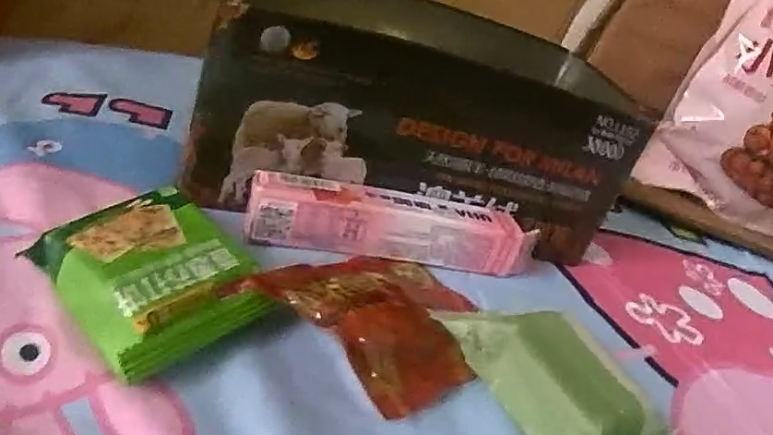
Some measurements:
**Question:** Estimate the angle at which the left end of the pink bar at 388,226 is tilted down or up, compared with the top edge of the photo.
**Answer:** Up by 9°

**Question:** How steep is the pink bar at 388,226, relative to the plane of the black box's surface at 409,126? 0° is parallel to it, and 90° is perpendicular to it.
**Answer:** 1°

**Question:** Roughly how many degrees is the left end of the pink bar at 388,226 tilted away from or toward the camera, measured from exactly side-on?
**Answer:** Toward by 18°

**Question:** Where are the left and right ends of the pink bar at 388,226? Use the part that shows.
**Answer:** 244,206 and 533,253

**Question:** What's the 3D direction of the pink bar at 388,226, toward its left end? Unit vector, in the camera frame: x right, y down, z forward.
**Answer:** [-0.94, -0.18, -0.30]

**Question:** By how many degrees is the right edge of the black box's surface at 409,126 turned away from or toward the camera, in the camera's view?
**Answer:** Away by 11°

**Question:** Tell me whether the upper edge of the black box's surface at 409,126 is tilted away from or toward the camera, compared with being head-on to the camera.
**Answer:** Toward

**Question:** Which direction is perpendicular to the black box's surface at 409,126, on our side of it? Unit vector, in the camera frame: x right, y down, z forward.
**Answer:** [0.17, 0.46, -0.87]

